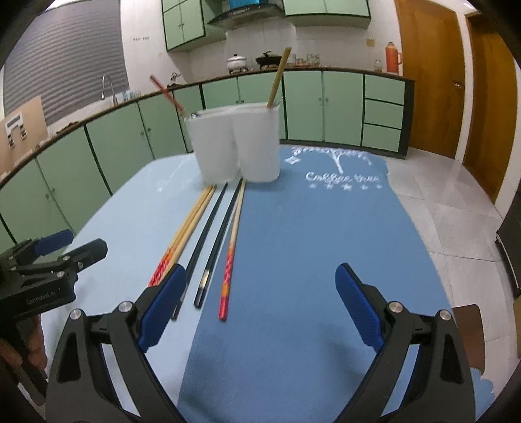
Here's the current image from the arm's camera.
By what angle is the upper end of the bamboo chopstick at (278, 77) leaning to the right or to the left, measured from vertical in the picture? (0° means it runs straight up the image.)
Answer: 18 degrees right
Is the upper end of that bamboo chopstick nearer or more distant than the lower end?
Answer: nearer
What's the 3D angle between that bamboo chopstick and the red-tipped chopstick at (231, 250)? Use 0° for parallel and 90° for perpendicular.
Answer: 66 degrees
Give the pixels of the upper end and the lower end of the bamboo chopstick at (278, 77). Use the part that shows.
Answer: (288, 46) and (268, 108)
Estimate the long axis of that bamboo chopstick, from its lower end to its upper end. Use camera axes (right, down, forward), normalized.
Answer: x=0.21, y=-0.46, z=-0.86
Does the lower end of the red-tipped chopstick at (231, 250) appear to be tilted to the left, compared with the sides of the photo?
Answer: yes
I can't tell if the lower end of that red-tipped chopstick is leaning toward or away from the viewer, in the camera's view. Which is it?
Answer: toward
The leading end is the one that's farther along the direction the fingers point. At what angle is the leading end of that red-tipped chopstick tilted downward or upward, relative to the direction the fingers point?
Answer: 23 degrees up
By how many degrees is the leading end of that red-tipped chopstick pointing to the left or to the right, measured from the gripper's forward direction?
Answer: 1 degree right
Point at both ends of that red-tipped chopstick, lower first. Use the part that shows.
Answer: (221, 321) and (243, 179)
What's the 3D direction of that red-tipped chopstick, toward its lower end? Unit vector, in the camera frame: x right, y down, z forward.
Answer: x=-0.02, y=0.61, z=-0.79
